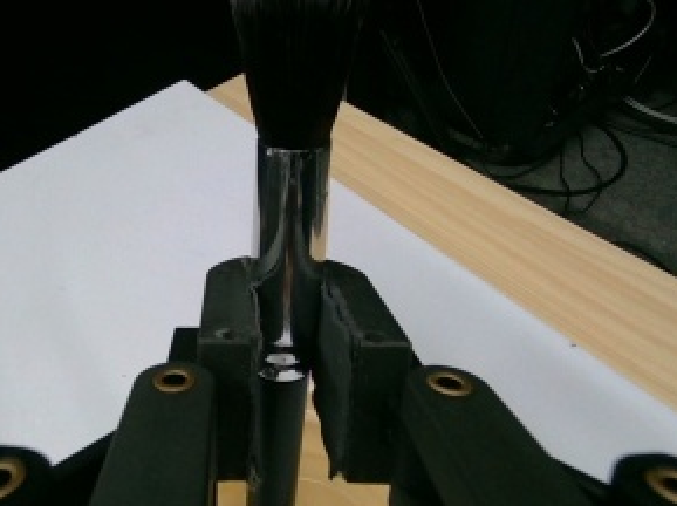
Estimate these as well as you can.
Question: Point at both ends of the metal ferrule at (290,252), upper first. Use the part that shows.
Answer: (296,144) and (285,358)

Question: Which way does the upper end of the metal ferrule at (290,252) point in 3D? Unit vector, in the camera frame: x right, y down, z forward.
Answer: (0.08, -0.94, -0.32)

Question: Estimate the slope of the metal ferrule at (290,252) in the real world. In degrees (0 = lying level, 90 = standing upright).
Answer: 60 deg

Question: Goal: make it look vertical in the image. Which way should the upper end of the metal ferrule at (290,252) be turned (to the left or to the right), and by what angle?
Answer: Turn it 3 deg left

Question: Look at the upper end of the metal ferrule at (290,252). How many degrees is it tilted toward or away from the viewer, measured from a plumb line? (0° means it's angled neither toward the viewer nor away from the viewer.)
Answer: 29 deg away

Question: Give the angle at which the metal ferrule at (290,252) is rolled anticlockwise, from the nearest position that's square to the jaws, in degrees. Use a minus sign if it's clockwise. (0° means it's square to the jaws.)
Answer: 0

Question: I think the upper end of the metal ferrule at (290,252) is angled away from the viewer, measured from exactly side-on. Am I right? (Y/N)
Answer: N

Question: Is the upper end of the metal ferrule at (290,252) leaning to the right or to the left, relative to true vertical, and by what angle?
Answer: 11 deg right

